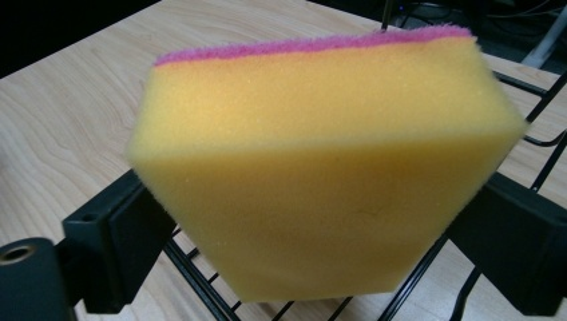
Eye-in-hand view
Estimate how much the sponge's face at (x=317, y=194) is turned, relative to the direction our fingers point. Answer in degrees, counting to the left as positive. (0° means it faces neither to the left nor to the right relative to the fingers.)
-2
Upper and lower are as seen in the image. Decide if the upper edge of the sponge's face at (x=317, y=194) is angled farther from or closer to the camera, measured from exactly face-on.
Closer.
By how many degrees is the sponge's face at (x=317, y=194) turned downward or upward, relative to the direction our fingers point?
Down by 33°.
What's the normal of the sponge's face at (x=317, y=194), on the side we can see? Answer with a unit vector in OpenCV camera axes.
x=0.03, y=0.77, z=-0.63
